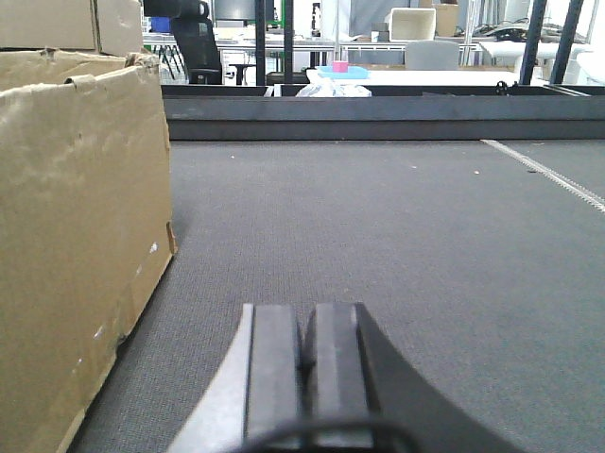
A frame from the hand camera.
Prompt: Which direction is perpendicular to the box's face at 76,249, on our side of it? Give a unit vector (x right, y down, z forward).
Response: x=1.00, y=0.03, z=0.02

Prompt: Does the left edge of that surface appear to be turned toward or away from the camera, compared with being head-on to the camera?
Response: Toward

